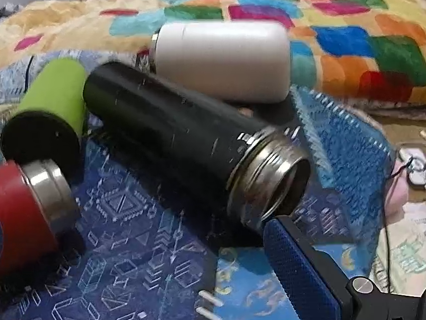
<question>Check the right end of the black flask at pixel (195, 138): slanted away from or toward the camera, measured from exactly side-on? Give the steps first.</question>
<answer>Ends: right (300, 202); left (88, 76)
Axis, left to right (right, down, forward): x=0.70, y=0.44, z=-0.56
Result: toward</answer>
